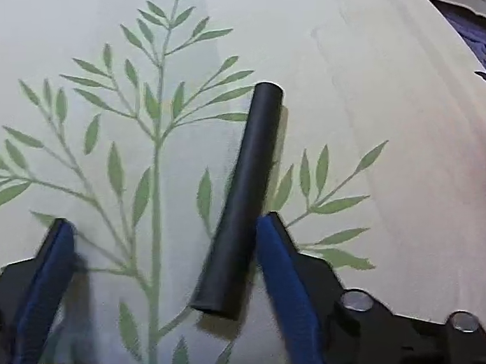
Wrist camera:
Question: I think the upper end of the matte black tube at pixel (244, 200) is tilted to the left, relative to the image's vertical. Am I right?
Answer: no

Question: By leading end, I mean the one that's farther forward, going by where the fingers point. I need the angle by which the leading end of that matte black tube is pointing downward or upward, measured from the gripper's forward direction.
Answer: 38 degrees up

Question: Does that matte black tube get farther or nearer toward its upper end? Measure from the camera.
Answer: farther

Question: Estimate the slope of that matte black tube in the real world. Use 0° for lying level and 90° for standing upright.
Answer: 1 degree

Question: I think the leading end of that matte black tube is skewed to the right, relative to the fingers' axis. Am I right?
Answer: yes

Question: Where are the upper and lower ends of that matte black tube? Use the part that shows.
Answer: (271, 83) and (213, 315)

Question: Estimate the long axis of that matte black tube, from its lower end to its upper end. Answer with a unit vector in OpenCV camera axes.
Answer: (0.21, -0.83, 0.52)

